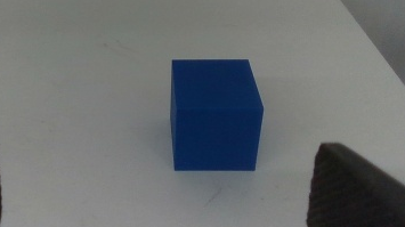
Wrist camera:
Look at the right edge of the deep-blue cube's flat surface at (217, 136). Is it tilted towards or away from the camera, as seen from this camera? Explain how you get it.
Normal (right, down, forward): (0.08, 0.66, -0.74)
Result: away
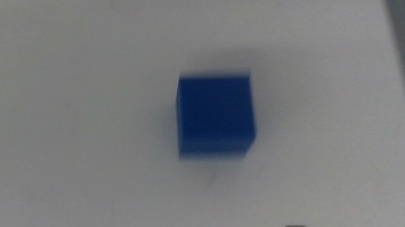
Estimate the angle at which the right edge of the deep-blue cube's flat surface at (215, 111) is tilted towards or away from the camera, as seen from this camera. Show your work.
Normal (right, down, forward): (0.08, -0.36, -0.93)
Result: 6° away
